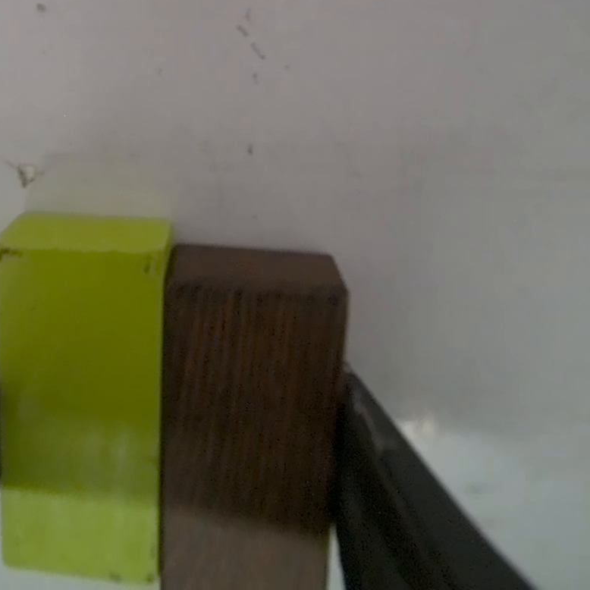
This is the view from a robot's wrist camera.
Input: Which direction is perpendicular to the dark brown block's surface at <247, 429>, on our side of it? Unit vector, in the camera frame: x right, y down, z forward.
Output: [0.15, 0.43, -0.89]
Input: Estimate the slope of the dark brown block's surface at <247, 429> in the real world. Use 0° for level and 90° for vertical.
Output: 2 deg
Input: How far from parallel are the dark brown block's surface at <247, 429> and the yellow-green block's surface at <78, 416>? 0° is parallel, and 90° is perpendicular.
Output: 1 deg
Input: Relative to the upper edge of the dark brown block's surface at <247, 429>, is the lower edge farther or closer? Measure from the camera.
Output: farther
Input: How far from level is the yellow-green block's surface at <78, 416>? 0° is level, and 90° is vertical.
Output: 2 deg
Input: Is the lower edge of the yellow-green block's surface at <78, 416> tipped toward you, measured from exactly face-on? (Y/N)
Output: N
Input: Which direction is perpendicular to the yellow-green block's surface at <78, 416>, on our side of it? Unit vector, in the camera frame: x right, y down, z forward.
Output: [0.16, 0.45, -0.88]
